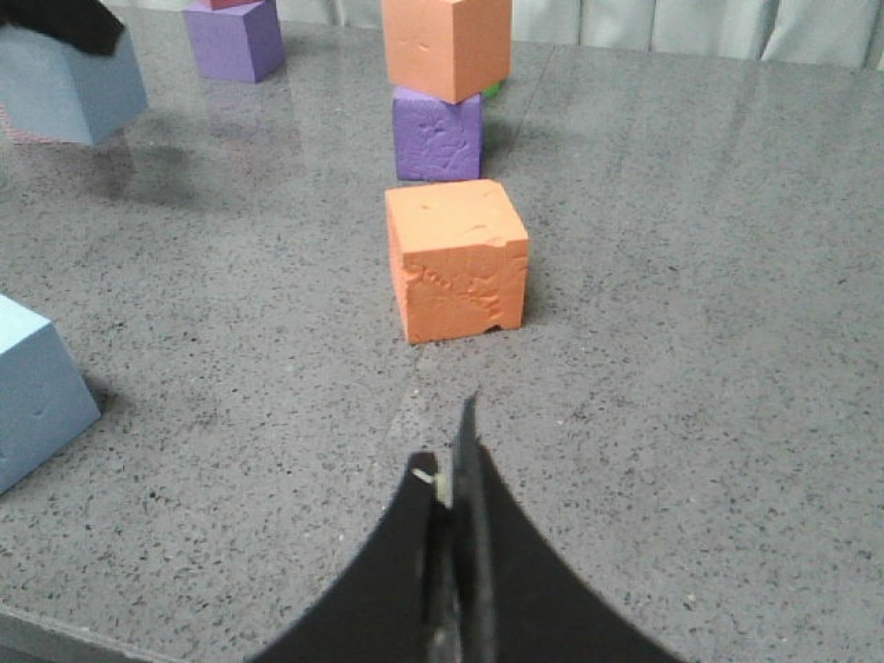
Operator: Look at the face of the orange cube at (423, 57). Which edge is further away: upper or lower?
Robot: Lower.
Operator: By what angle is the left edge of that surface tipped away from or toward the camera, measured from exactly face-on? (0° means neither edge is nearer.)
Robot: Away by 45°.
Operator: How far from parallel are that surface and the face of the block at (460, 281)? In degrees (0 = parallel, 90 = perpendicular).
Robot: 53°.
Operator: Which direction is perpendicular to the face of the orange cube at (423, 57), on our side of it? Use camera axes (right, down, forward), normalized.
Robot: (-0.66, 0.52, -0.54)
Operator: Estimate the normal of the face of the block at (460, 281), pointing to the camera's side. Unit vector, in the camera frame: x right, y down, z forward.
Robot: (0.21, 0.65, -0.73)
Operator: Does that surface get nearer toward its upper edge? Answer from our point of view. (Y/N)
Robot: Y
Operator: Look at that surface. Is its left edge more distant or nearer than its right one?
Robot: Nearer.
